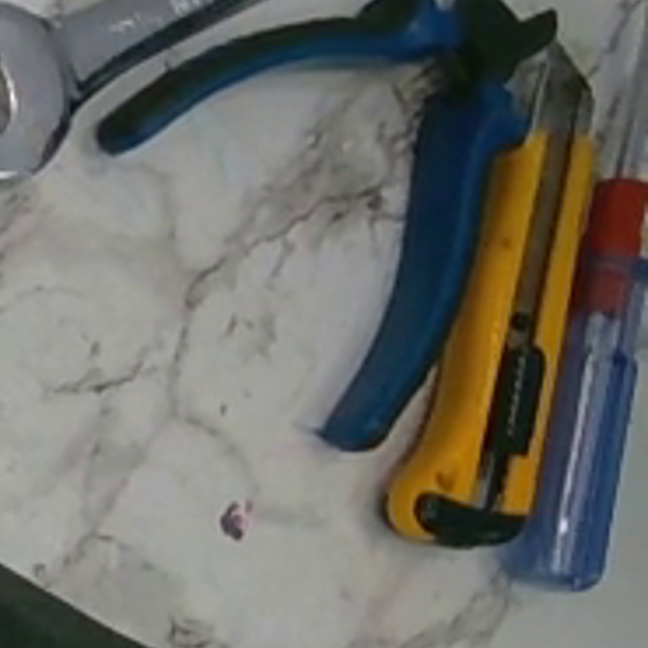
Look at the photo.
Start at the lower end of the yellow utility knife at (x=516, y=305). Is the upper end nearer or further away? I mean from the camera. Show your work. Ends: upper (x=581, y=48); lower (x=455, y=548)
Axis, lower to upper (right, down, forward): [0.21, -0.89, 0.39]
Result: Further away.
